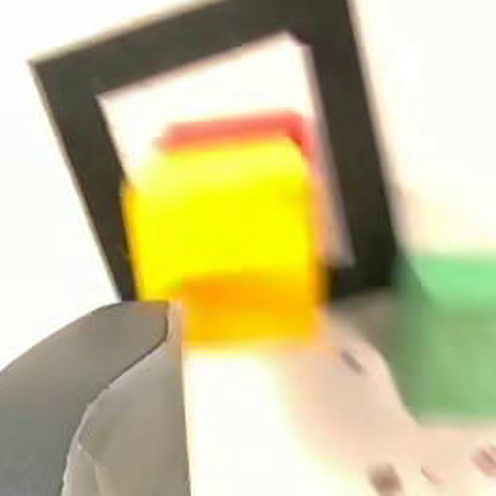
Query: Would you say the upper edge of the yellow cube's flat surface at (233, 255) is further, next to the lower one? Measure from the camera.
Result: no
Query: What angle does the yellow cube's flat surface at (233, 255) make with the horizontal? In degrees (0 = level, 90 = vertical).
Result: 2 degrees
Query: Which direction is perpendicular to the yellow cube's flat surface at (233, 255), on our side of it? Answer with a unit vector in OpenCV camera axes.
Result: [0.03, 0.29, -0.96]
